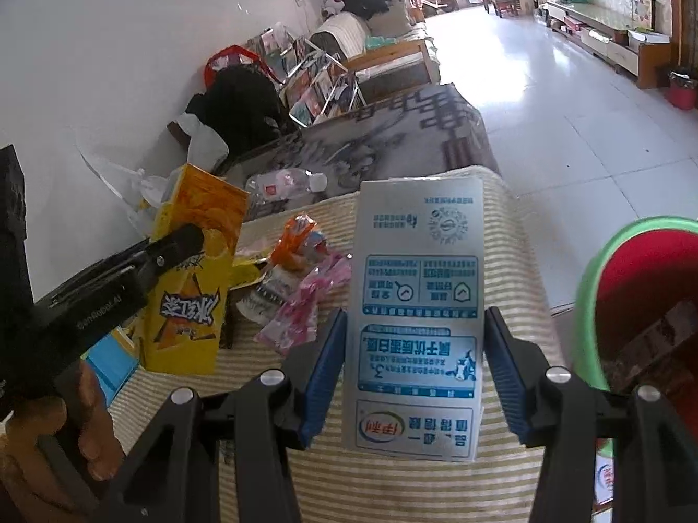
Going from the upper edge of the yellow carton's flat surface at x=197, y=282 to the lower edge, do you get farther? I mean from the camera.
yes

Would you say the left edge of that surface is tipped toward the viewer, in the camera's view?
yes

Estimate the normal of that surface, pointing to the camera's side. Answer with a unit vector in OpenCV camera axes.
(0.75, 0.08, -0.65)

